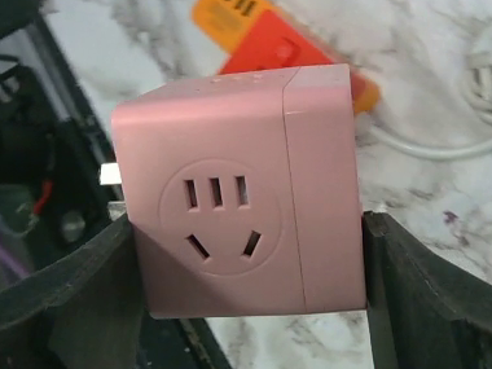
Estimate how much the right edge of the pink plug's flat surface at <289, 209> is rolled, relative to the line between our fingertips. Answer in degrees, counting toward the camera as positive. 6
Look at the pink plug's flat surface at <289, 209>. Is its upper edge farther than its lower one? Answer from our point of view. no
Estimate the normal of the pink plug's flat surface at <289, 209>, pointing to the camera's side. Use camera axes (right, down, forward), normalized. x=-0.19, y=0.32, z=-0.93
